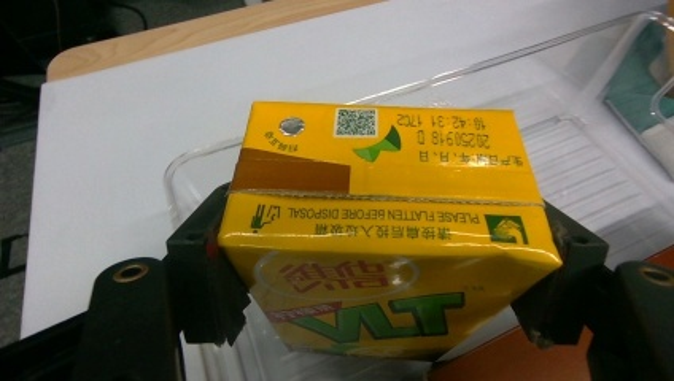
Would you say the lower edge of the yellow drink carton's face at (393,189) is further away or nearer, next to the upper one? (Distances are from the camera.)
nearer
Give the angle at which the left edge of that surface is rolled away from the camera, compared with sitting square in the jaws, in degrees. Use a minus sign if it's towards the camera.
1
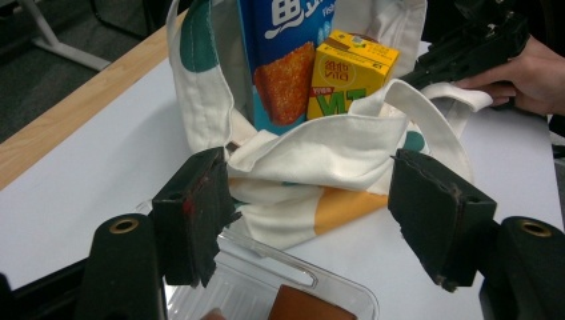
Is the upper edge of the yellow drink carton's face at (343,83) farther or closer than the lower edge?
closer
